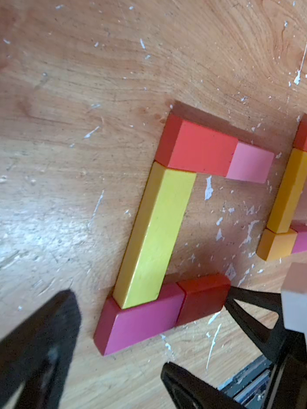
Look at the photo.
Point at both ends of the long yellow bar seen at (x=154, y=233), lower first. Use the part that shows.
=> (x=131, y=311) and (x=175, y=166)
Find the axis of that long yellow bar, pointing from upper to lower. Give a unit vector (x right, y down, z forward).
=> x=-0.28, y=0.92, z=0.29
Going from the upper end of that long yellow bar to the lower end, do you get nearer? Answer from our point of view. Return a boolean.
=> False
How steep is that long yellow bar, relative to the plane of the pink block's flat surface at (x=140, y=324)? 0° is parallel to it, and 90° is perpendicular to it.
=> 1 degree.
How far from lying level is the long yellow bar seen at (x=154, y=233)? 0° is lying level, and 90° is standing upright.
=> 1 degree.
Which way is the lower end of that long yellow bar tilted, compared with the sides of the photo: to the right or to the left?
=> To the left.
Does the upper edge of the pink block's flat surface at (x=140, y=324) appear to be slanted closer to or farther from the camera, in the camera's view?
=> Closer to the camera.
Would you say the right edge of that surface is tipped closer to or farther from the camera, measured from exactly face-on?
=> Farther from the camera.
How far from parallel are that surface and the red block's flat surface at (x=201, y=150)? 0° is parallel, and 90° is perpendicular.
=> 0 degrees.
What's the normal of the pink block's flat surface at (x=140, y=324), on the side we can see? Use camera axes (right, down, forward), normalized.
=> x=0.56, y=0.42, z=-0.71
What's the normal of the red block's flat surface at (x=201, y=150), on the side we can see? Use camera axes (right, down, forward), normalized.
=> x=0.56, y=0.43, z=-0.71
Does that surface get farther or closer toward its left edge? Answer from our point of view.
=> Closer.
